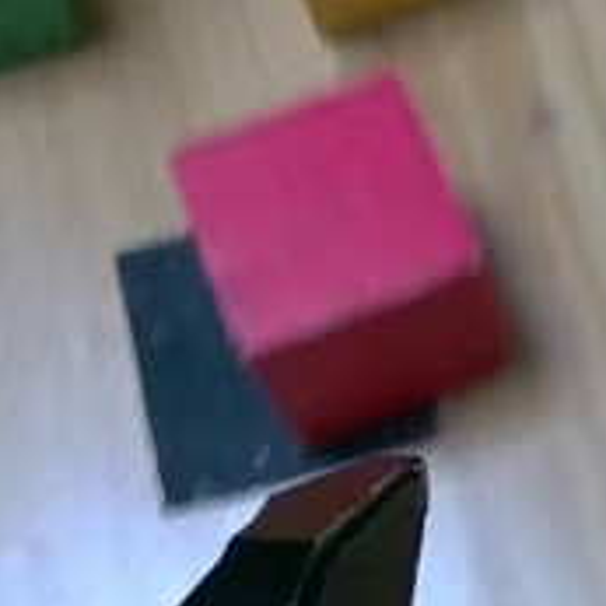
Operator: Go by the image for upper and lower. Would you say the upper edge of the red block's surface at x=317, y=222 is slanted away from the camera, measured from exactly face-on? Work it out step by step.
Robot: Normal (right, down, forward): (-0.21, -0.44, -0.88)
Result: Yes.
